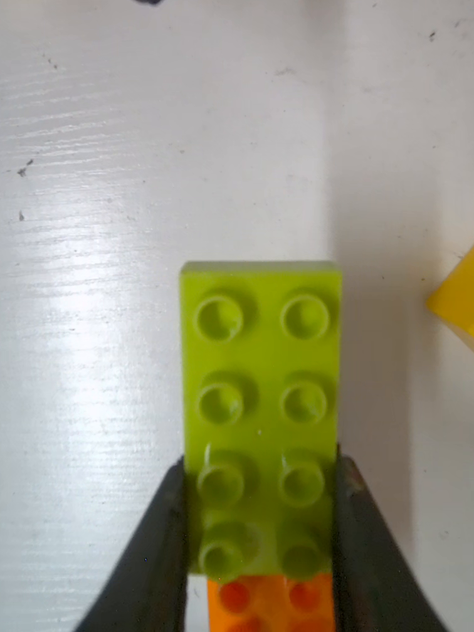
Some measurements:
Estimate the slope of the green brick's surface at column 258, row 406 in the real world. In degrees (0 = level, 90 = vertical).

3°

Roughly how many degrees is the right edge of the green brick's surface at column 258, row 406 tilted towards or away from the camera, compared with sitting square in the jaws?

1° away

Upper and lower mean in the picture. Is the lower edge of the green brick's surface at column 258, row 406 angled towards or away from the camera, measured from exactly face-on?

away

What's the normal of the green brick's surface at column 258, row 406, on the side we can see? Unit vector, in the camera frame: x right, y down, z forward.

(-0.01, 0.25, -0.97)

